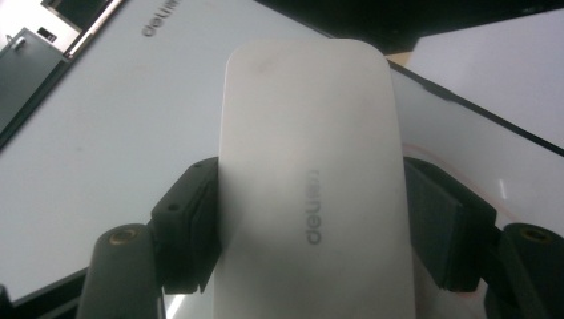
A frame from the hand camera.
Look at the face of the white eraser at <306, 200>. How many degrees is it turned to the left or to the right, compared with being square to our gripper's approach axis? 0 degrees
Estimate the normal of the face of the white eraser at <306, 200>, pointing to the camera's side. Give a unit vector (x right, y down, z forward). x=-0.01, y=-0.24, z=-0.97
